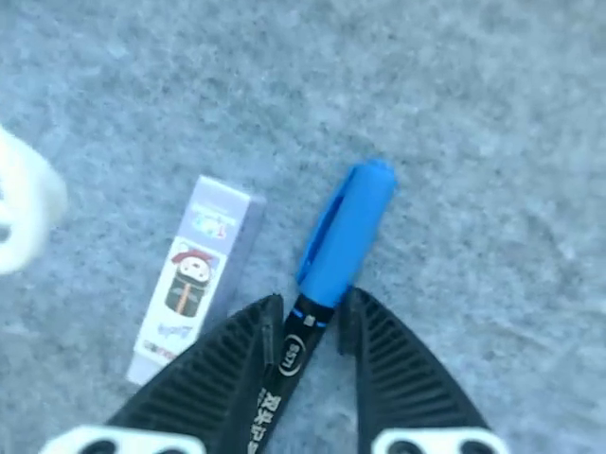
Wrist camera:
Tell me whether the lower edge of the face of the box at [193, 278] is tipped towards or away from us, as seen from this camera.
Away
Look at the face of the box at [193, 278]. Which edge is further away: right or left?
The left edge
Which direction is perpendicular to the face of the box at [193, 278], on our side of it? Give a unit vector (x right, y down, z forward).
[-0.20, 0.07, -0.98]
